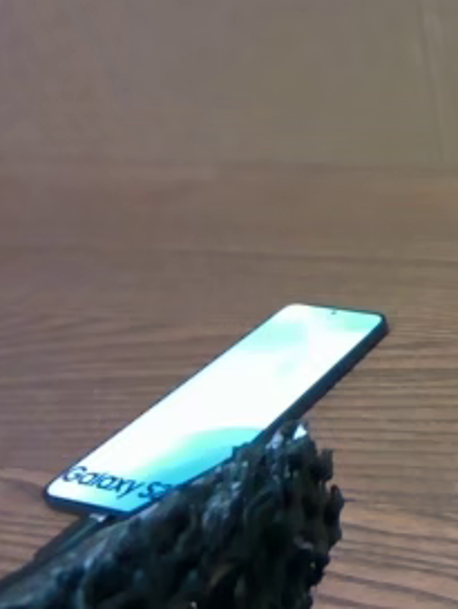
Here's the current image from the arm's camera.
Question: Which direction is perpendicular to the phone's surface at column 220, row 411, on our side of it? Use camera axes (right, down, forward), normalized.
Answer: (-0.30, -0.85, -0.44)

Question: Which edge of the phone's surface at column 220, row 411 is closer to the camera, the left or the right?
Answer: The right edge.

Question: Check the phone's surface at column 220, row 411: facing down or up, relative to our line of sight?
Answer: Up.

